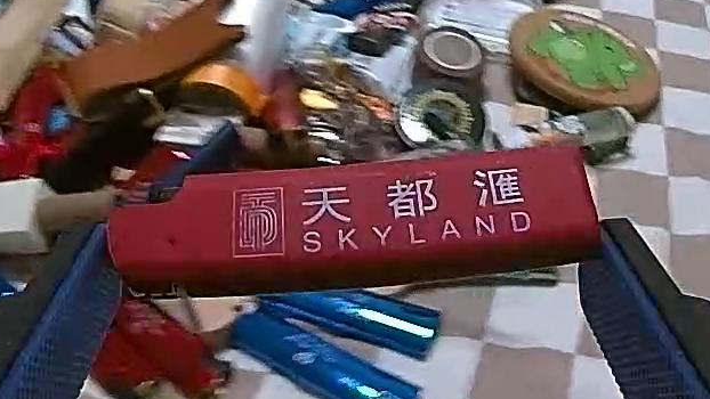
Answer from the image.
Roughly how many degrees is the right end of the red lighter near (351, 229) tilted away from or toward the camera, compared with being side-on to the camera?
0 deg

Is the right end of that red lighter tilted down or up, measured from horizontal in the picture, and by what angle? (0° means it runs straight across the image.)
up by 6 deg

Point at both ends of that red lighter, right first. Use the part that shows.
(596, 196) and (105, 247)

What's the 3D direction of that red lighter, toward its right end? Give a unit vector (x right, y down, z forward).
(0.99, -0.11, 0.01)

